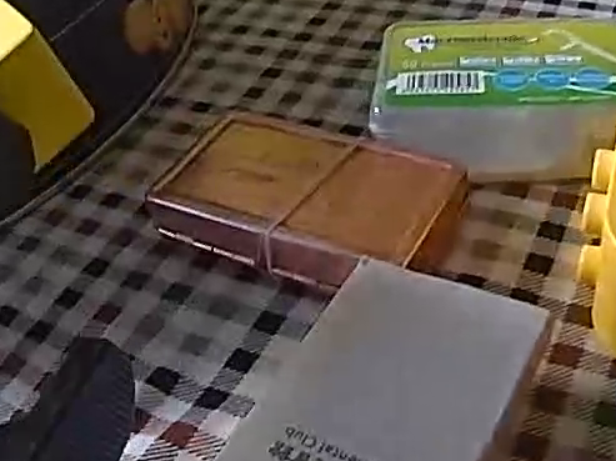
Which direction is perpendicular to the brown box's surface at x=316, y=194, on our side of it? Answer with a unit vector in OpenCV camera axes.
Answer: x=-0.15, y=-0.73, z=-0.67
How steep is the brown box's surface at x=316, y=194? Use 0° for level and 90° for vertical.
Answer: 2°.
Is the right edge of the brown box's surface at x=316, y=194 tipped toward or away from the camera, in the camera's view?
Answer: Toward.
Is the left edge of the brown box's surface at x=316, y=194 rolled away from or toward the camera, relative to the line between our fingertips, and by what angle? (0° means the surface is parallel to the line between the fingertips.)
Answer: 6° away.
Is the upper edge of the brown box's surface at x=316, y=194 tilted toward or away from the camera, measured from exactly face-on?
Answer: Away.
